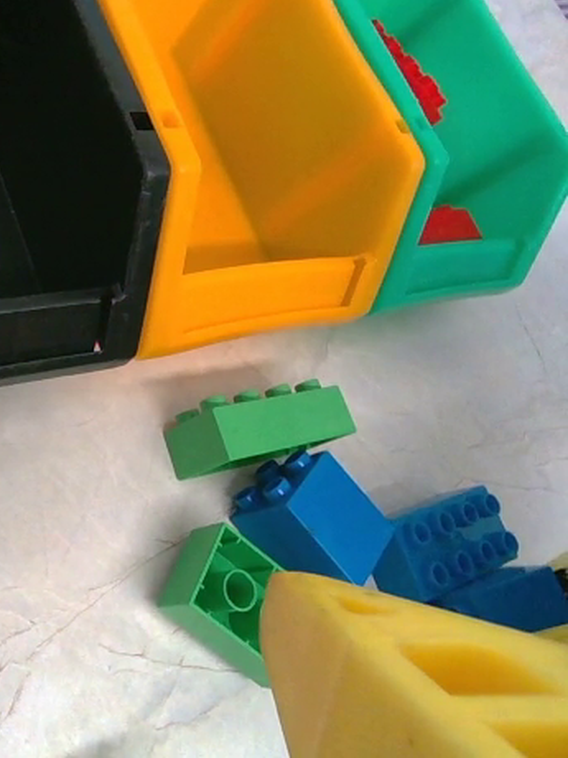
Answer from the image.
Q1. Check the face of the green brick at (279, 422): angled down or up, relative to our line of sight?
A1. Up.

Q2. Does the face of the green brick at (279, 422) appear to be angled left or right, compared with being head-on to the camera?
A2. Right.

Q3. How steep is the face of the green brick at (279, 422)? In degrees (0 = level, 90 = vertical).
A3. 1 deg.

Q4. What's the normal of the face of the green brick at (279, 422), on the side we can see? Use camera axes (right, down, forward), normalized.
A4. [0.65, -0.35, -0.67]

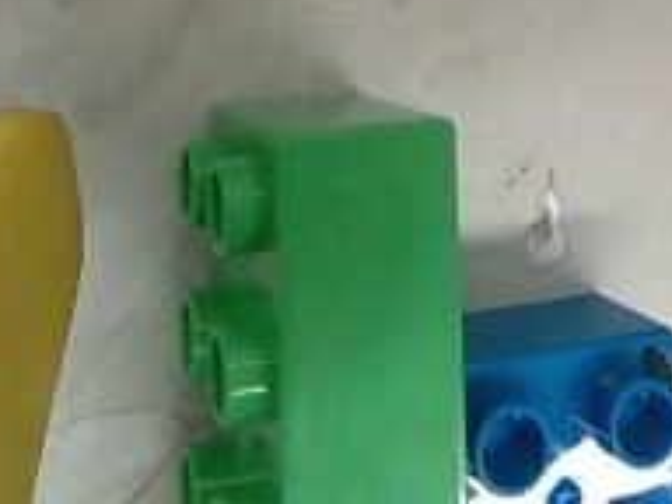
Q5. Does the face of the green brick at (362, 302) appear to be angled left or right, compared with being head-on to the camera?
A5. Right.

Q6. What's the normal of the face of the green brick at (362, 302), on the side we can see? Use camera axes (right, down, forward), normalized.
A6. [0.28, 0.17, -0.95]

